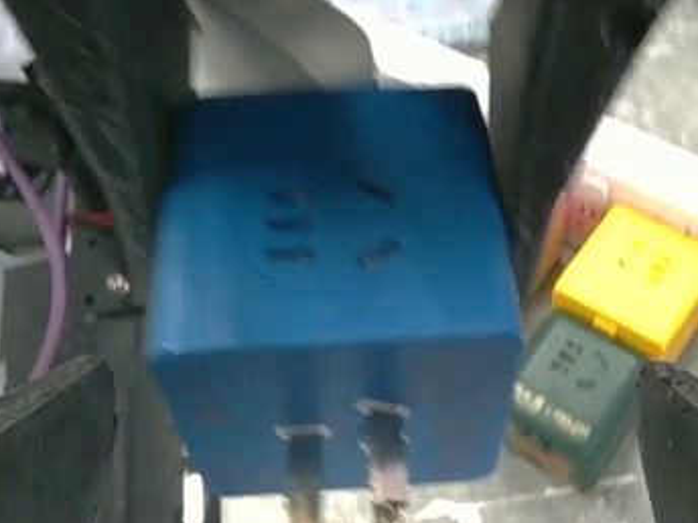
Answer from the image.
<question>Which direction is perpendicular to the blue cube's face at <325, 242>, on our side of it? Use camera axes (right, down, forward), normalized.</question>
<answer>(-0.04, -0.61, -0.79)</answer>
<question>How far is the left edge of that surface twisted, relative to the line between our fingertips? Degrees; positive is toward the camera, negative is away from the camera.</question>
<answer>1</answer>
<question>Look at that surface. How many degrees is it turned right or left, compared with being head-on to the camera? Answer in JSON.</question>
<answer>{"direction": "left", "degrees": 5}</answer>
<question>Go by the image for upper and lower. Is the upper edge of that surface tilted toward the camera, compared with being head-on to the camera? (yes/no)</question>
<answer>No</answer>
